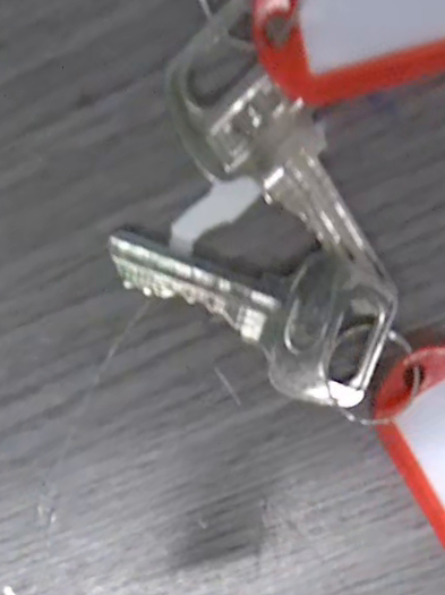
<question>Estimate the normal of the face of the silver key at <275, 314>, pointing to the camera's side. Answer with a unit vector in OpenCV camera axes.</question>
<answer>x=-0.06, y=0.15, z=-0.99</answer>
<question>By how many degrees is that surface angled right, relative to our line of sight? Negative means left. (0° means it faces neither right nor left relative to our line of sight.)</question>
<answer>0</answer>
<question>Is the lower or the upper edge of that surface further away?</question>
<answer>lower</answer>
